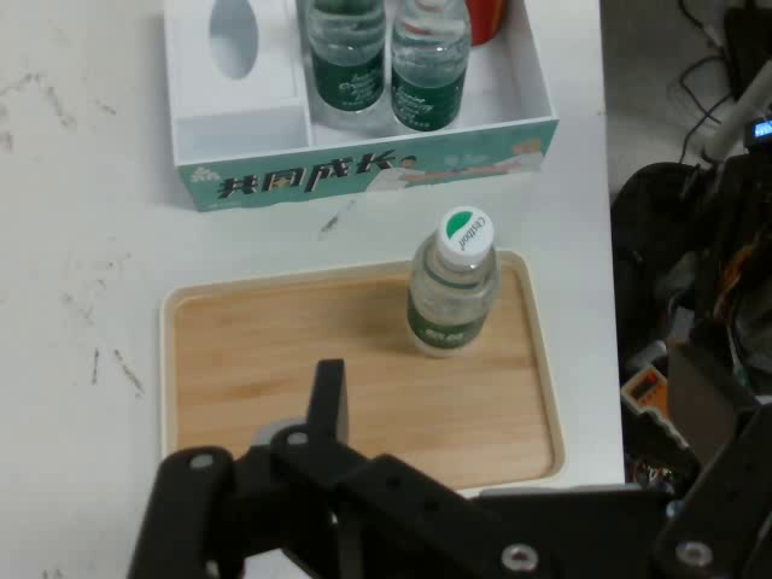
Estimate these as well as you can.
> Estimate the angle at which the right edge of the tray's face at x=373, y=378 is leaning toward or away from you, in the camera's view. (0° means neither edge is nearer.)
0 degrees.
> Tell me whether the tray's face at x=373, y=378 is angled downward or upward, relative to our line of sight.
Up.
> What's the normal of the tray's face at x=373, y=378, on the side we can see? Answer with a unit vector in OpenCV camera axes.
(0.01, -0.32, -0.95)
